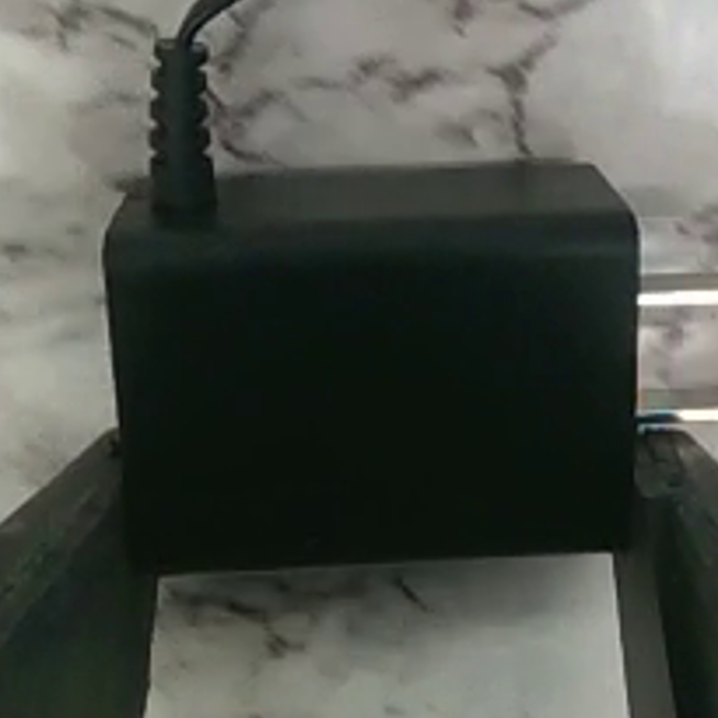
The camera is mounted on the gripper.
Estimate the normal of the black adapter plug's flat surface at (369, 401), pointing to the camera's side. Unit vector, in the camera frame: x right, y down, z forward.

x=0.01, y=0.33, z=-0.94

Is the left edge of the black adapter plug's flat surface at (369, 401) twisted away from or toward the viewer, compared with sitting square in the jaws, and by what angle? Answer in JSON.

{"direction": "toward", "degrees": 5}

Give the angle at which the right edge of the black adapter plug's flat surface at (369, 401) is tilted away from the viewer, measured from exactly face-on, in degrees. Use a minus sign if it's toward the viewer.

1

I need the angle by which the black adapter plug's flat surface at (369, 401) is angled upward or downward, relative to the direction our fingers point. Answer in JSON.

{"direction": "up", "degrees": 33}

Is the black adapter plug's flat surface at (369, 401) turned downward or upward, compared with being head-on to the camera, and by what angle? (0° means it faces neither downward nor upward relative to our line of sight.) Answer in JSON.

{"direction": "down", "degrees": 21}

